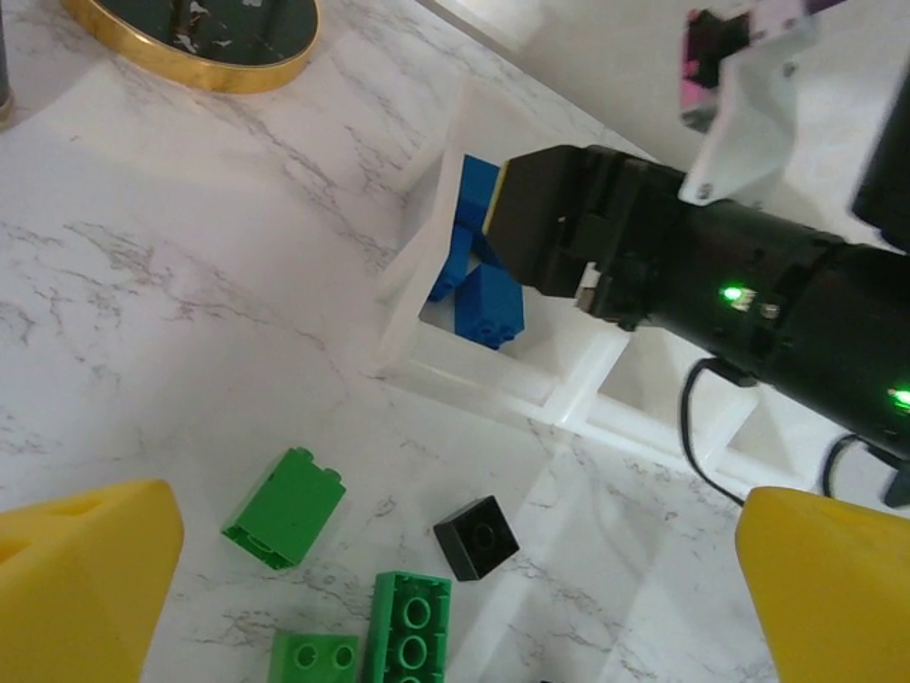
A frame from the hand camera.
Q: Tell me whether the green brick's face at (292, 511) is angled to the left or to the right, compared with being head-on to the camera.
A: to the right
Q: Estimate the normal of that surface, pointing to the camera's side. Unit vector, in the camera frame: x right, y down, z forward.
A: (0.53, -0.38, -0.76)
